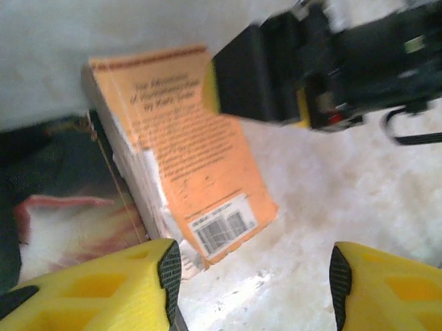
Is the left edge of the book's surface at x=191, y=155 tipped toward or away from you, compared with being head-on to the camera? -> Toward.
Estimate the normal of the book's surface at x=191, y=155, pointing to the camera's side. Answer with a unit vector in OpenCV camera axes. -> (0.47, -0.16, -0.87)
